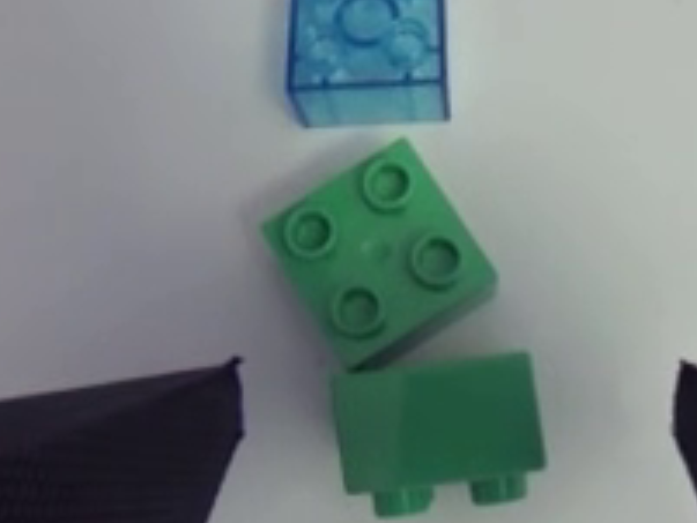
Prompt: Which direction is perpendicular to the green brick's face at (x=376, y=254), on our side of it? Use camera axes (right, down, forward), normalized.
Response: [-0.18, -0.20, -0.96]

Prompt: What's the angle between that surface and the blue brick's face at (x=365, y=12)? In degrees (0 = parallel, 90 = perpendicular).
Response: 2 degrees

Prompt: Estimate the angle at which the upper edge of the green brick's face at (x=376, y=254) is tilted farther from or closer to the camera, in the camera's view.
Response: farther from the camera by 12 degrees

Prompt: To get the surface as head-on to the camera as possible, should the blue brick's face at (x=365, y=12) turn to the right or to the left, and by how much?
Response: turn it to the right by 9 degrees

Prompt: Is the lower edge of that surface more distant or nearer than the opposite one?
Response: nearer

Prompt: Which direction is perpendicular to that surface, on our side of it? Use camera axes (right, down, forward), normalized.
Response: [-0.17, -0.18, -0.97]

